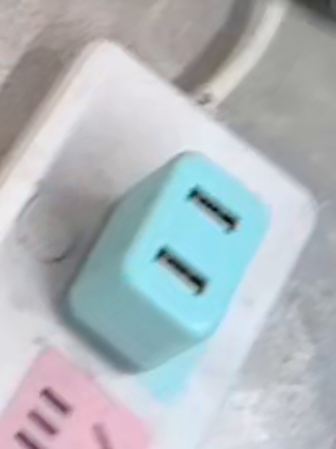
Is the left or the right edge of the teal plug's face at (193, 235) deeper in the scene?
The right edge
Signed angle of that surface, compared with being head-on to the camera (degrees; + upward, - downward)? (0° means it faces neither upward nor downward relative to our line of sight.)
17
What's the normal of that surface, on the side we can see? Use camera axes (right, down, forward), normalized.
(0.47, -0.25, -0.84)
